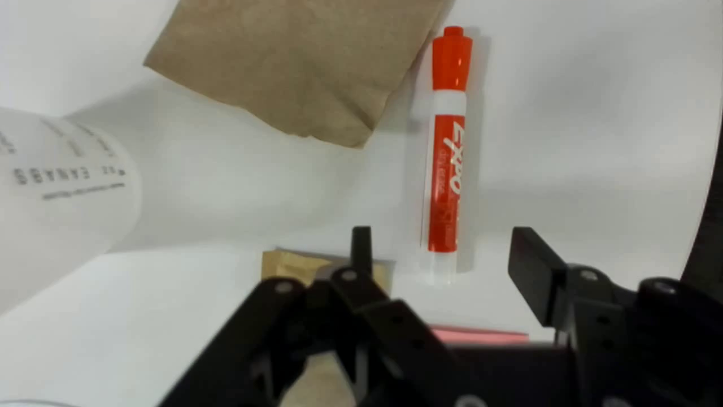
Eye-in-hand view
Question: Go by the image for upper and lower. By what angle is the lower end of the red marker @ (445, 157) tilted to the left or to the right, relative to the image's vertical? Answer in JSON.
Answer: {"direction": "left", "degrees": 4}

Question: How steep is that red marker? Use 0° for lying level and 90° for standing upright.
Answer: 0 deg.

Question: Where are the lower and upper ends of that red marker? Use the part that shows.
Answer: (437, 279) and (453, 26)

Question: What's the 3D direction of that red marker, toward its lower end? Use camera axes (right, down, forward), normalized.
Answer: [-0.03, 0.98, 0.17]

